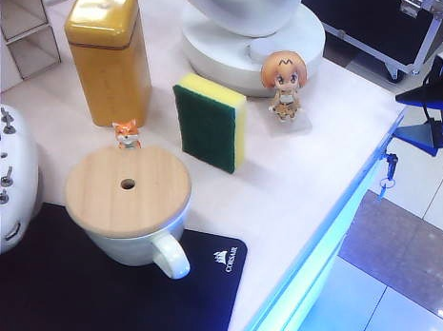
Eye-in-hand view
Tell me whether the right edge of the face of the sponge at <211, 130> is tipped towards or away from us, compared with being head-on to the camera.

towards

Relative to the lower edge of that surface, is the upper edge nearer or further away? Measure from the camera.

nearer

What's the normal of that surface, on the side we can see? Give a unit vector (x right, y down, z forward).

x=-0.48, y=0.66, z=-0.57

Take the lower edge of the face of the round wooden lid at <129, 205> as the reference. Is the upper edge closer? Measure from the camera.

no

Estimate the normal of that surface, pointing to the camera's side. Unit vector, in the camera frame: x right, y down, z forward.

x=0.00, y=-0.64, z=-0.77

